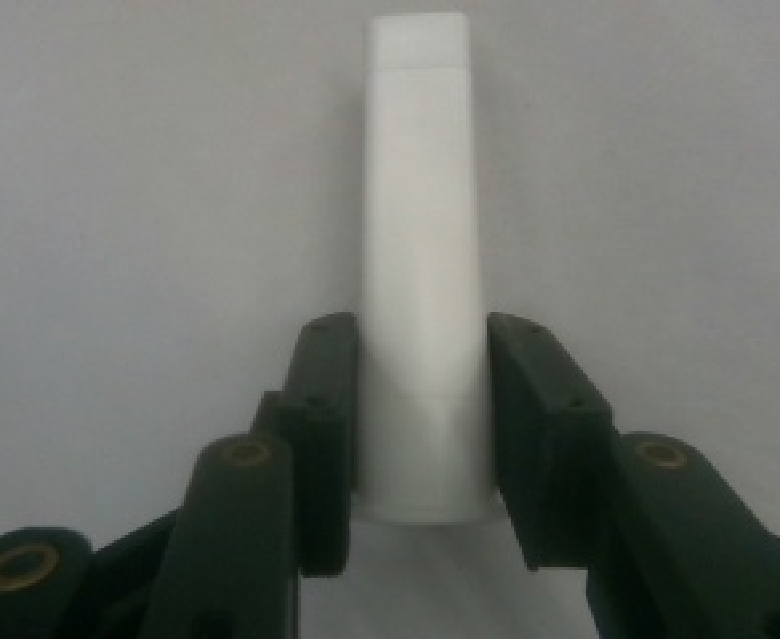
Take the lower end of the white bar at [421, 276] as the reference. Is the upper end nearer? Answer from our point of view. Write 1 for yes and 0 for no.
0

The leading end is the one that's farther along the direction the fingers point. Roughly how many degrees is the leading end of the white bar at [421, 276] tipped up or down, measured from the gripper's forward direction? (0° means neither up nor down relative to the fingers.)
up by 58°

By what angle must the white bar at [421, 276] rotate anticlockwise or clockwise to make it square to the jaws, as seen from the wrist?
0°

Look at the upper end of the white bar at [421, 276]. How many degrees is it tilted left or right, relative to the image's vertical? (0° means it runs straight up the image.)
left by 1°

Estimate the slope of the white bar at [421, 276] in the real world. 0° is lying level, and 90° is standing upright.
4°

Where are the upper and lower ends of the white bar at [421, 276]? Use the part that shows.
[415, 14] and [425, 523]

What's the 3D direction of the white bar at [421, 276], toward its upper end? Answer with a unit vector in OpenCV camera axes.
[-0.01, -0.97, 0.24]

